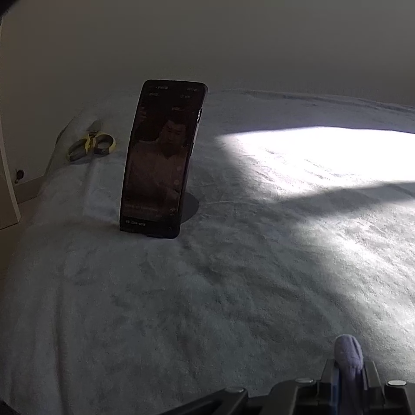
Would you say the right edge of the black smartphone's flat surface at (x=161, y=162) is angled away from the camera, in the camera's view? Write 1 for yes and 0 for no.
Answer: 0
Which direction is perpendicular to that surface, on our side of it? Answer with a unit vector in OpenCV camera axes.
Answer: (-0.27, 0.15, -0.95)
